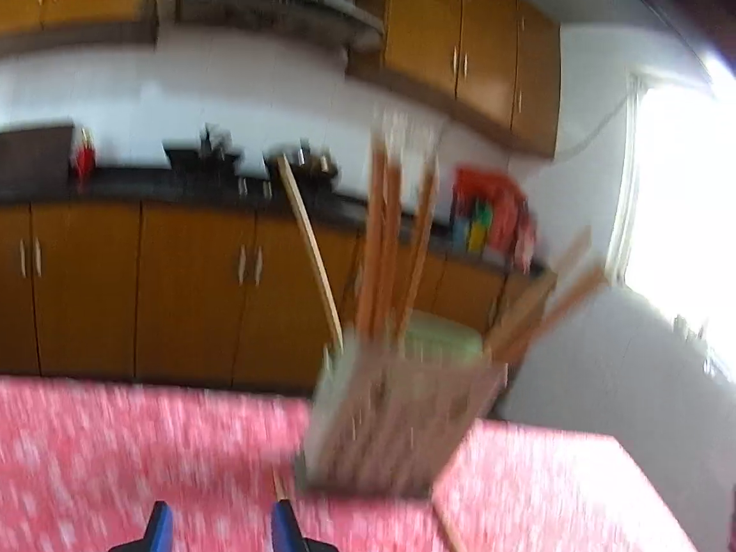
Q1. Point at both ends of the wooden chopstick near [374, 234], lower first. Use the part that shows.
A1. [361, 336] and [380, 133]

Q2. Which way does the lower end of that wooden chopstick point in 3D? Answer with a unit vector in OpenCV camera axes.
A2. (-0.11, 0.79, 0.61)

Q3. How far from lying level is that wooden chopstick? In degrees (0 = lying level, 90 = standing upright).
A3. 62°

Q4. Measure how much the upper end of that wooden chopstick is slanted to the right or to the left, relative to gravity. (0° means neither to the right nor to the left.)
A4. to the left by 8°

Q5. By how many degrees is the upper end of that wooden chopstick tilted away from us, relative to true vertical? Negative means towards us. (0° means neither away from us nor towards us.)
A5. -27

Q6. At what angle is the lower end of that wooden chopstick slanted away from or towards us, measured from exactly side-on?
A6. away from us by 34°

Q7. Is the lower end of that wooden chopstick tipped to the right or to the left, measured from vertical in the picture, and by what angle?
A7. to the left by 5°

